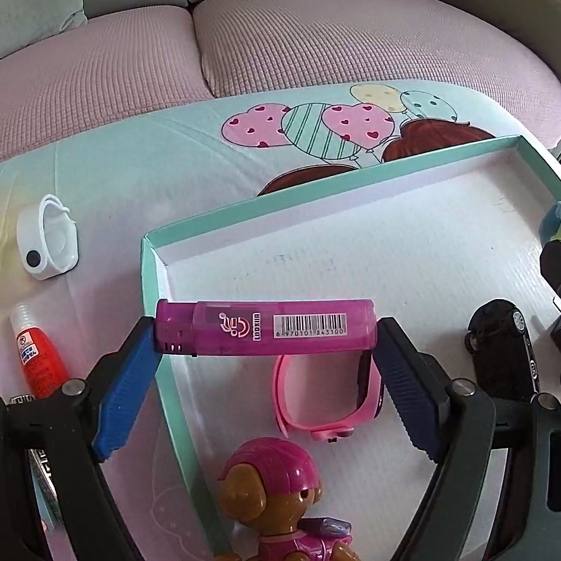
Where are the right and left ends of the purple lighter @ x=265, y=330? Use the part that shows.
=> x=376, y=322 and x=154, y=329
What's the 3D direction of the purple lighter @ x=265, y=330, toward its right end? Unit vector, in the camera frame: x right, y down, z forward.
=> x=1.00, y=-0.03, z=0.09
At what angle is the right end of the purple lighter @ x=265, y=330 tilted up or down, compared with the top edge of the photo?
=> up by 2 degrees
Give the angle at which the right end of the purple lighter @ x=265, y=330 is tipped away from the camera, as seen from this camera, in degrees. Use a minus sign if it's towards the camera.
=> 2
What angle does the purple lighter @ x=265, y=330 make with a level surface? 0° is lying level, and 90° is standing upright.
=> 4 degrees
